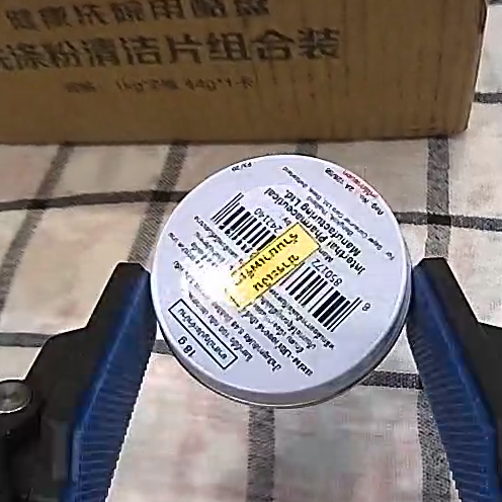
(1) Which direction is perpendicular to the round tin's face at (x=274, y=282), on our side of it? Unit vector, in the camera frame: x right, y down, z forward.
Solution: x=-0.16, y=-0.38, z=-0.91
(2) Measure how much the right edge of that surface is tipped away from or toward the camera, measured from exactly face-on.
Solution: toward by 8°
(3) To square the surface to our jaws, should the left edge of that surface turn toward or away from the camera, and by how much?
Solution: turn it toward the camera by 7°
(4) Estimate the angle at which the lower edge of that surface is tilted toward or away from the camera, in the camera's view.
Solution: toward by 20°
